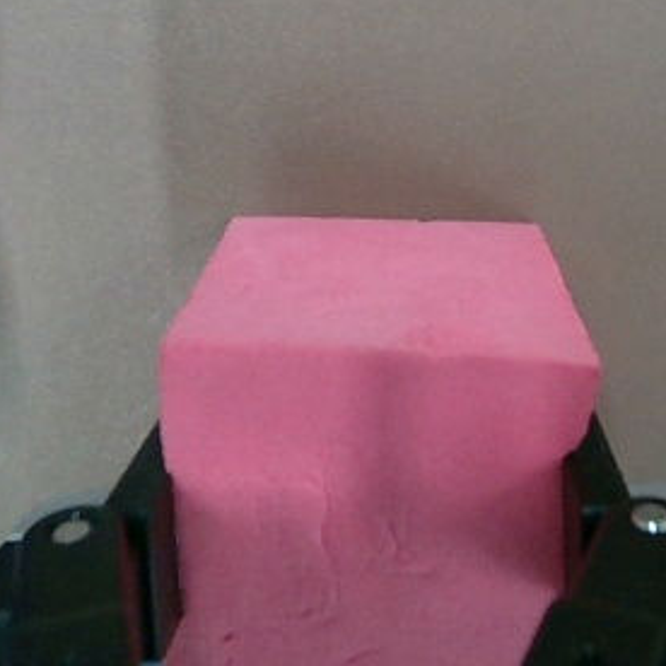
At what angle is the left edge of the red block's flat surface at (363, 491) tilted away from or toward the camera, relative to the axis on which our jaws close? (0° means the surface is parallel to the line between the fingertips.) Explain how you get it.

Normal (right, down, forward): x=-0.03, y=0.38, z=-0.92
Line between the fingertips: x=0.99, y=0.00, z=-0.11
Result: 4° toward the camera

